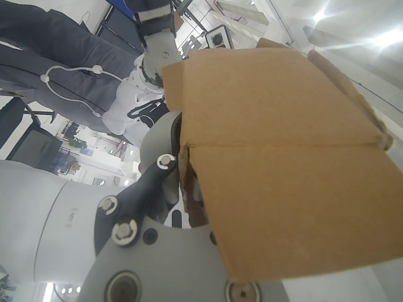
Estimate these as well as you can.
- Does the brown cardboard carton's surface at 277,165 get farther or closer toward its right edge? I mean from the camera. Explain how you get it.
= Normal (right, down, forward): [0.08, -0.41, -0.91]
Result: farther
